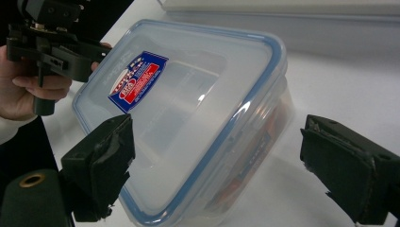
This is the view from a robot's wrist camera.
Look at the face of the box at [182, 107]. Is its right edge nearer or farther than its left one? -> nearer
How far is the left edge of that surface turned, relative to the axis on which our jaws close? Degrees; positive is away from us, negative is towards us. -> 29
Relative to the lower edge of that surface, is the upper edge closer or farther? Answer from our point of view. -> farther
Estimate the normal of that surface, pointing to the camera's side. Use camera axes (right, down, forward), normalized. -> (-0.47, -0.46, -0.75)
